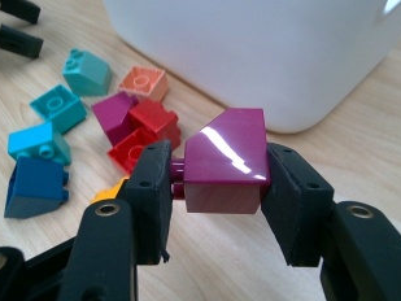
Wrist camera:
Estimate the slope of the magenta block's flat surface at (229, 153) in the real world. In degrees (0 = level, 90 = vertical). 4 deg
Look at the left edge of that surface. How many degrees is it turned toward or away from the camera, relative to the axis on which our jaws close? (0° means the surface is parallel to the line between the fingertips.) Away by 3 deg
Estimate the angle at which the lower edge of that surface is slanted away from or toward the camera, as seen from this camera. Toward by 33 deg
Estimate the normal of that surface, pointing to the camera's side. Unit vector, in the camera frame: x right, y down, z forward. [-0.03, -0.55, -0.83]
